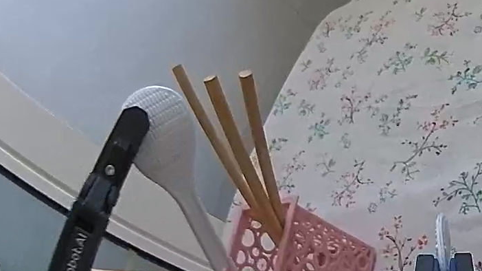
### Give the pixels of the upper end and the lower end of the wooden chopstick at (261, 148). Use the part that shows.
(245, 71) and (282, 224)

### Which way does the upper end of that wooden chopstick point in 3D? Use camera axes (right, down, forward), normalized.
[-0.23, -0.85, -0.48]

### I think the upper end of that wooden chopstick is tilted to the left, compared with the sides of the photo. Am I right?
yep

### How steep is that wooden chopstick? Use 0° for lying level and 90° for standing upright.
52 degrees

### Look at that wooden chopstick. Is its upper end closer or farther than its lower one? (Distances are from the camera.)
closer

